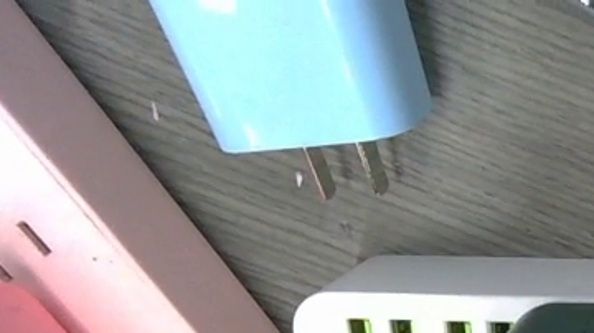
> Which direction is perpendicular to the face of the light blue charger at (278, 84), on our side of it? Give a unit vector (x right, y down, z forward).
(-0.43, 0.36, -0.82)
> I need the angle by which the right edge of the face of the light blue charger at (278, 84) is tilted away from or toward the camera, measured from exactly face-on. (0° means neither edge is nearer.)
28 deg toward
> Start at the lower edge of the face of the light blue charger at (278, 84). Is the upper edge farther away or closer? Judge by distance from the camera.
closer
